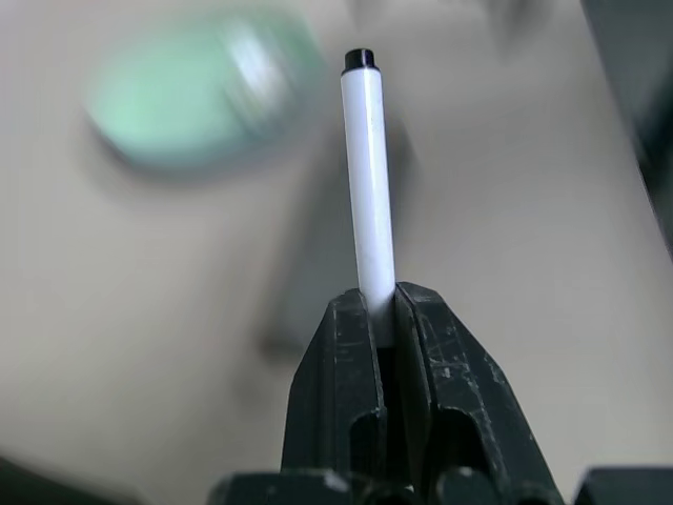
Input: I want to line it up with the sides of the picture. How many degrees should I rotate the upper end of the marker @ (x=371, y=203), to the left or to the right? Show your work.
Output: Ends: upper (x=358, y=49); lower (x=383, y=347)
Result: Turn it right by 5 degrees.
